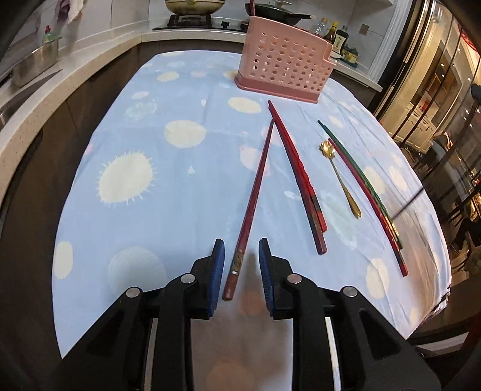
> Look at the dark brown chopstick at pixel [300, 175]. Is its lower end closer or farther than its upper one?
Closer.
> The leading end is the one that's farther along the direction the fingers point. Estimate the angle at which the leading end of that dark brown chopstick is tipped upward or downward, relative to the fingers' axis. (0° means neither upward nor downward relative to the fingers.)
Upward by 42 deg.
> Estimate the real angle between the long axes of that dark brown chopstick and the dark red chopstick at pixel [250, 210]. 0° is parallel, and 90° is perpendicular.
21 deg.
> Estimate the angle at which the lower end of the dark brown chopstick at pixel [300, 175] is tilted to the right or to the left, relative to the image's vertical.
To the right by 21 deg.
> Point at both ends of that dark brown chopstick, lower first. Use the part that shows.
[325, 253] and [267, 101]
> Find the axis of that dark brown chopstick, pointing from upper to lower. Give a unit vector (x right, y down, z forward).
x=0.11, y=0.83, z=-0.54
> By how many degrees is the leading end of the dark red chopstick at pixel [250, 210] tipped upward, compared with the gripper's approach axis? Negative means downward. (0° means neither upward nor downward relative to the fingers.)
38
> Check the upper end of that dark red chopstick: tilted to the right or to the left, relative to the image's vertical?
To the right.
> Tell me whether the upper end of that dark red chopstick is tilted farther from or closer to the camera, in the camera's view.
Farther from the camera.
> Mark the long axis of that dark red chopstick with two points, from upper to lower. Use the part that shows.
[272, 119] and [226, 300]
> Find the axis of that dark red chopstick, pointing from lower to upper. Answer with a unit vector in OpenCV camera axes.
x=0.24, y=-0.78, z=0.58
